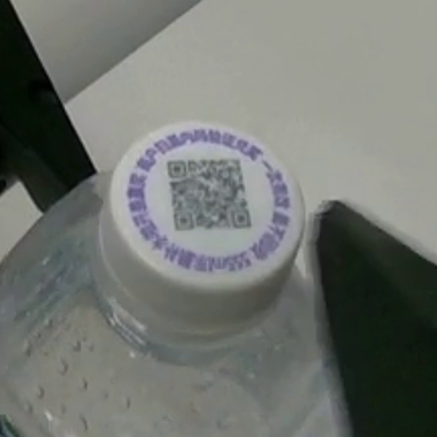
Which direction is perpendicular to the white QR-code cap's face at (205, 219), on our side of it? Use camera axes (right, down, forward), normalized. [0.18, -0.45, -0.87]
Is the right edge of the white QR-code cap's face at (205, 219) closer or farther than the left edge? farther
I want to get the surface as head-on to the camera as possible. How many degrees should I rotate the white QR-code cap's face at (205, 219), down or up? turn it down by 27°
